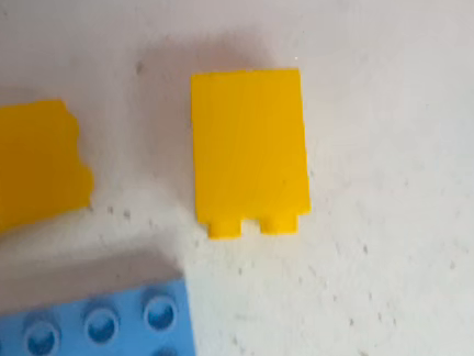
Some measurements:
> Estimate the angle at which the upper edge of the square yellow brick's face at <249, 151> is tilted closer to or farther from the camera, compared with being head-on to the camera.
5 deg farther from the camera
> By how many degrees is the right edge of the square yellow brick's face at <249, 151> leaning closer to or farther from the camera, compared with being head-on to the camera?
4 deg farther from the camera
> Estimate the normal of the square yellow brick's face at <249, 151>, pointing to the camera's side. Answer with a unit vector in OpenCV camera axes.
[0.05, -0.05, -1.00]
